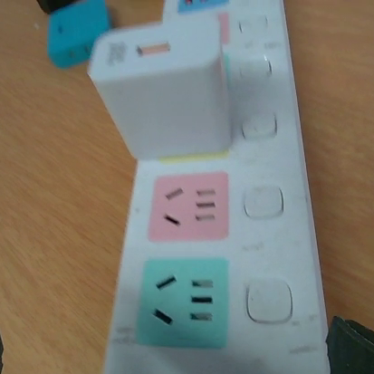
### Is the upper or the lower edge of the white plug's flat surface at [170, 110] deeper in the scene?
The lower edge

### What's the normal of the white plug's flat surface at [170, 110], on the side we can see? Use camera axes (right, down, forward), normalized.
x=-0.05, y=0.85, z=-0.52

